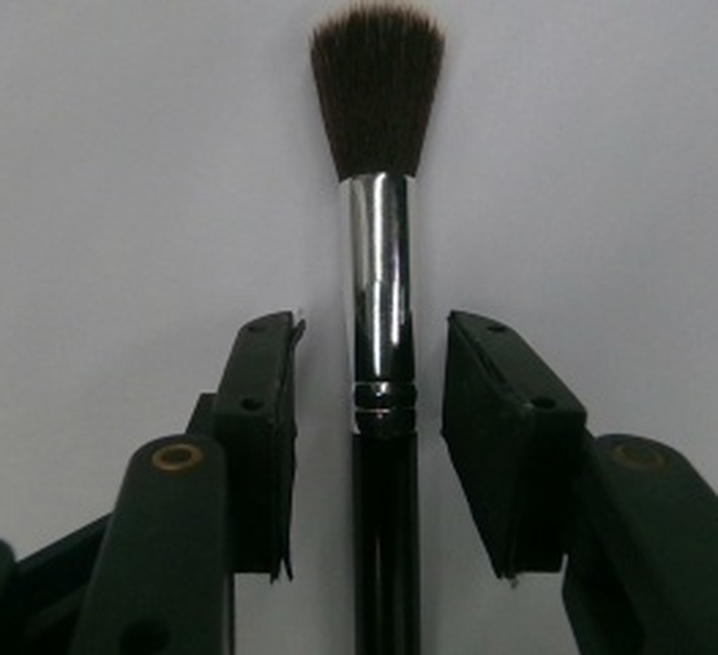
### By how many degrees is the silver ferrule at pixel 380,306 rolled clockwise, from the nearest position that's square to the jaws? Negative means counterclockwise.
-2

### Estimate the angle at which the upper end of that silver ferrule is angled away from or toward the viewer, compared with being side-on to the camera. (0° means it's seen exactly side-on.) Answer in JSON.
{"direction": "away", "degrees": 5}

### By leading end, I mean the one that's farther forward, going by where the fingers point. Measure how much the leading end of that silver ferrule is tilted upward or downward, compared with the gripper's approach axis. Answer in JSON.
{"direction": "up", "degrees": 70}

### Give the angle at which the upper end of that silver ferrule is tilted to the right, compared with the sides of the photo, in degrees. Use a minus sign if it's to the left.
-3

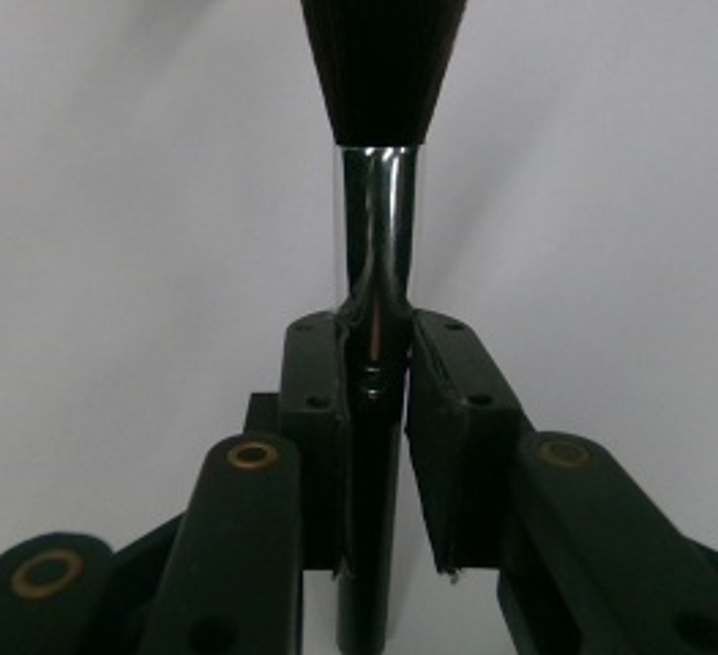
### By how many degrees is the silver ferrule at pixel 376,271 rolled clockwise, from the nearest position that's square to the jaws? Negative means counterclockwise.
-4

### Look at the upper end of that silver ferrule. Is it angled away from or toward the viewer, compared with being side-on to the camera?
toward

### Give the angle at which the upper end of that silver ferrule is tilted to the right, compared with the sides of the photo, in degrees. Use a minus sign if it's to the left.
-1

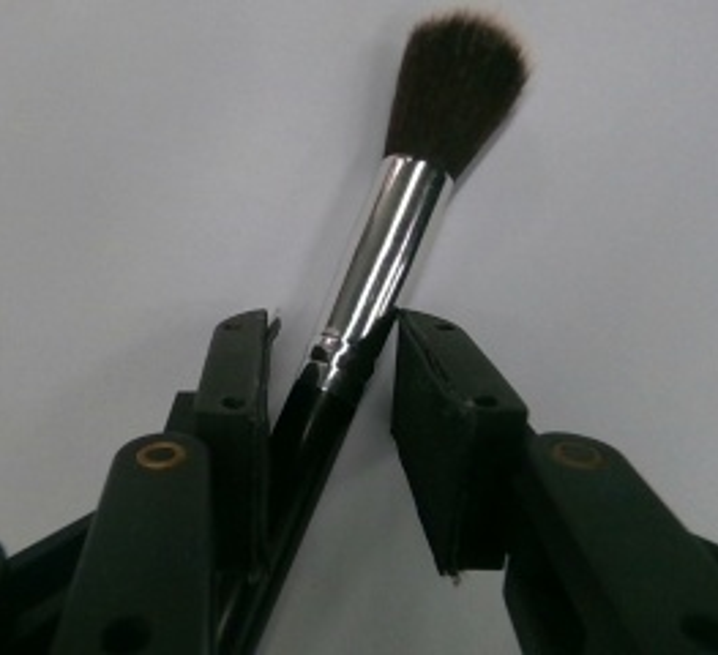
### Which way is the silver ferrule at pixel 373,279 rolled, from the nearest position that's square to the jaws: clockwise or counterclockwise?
CW

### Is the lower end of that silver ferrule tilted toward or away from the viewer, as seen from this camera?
toward

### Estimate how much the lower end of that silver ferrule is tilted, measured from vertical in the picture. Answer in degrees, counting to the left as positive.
21

